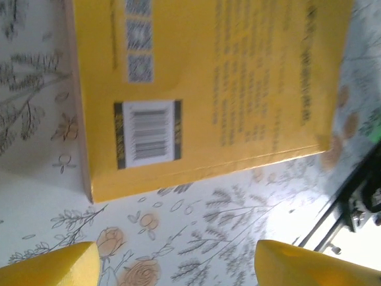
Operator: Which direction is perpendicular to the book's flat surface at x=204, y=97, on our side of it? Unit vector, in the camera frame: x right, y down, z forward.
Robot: (0.56, 0.17, -0.81)
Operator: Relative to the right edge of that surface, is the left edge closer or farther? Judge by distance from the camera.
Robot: closer
